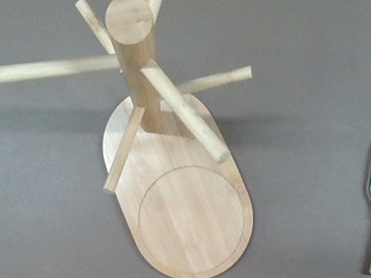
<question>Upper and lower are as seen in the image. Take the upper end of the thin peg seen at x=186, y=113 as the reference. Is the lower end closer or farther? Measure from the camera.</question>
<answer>closer</answer>
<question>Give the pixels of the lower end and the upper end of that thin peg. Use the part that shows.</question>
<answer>x=225, y=159 and x=145, y=64</answer>
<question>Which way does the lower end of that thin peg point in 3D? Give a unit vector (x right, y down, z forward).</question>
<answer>(0.60, 0.69, -0.41)</answer>
